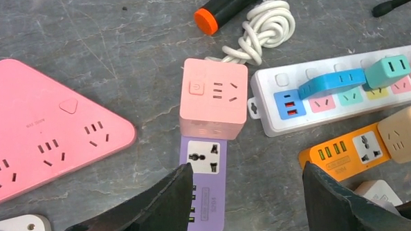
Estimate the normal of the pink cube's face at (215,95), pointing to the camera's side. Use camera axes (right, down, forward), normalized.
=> [0.08, -0.30, -0.95]
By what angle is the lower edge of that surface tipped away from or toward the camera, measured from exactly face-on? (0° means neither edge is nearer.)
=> 21° toward
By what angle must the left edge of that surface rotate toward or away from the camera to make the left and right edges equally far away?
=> turn it 7° away from the camera
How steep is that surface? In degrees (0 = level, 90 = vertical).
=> 2°
